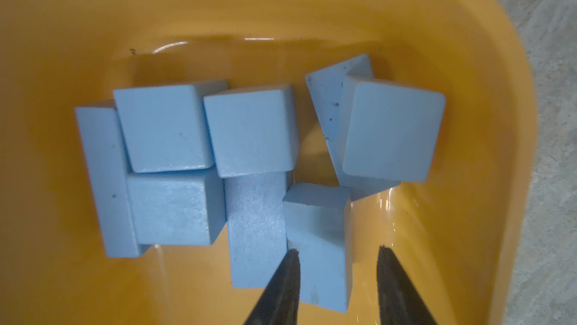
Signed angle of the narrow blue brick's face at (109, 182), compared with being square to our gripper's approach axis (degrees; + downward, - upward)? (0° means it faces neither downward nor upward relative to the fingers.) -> -14
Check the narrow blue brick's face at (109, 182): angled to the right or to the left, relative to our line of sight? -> to the left
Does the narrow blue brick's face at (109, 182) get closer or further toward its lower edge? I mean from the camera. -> further
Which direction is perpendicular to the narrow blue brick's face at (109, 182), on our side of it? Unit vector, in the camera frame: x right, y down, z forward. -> x=-0.20, y=0.38, z=-0.90
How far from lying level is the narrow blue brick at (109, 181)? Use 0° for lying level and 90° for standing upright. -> 1 degree
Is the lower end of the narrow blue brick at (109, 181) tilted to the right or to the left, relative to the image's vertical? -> to the right
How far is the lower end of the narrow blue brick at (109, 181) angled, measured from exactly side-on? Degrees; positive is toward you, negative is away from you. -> -22
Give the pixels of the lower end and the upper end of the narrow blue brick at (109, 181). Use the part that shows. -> (122, 263) and (96, 101)
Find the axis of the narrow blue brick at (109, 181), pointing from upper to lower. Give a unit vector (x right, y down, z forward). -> x=0.01, y=0.92, z=0.39
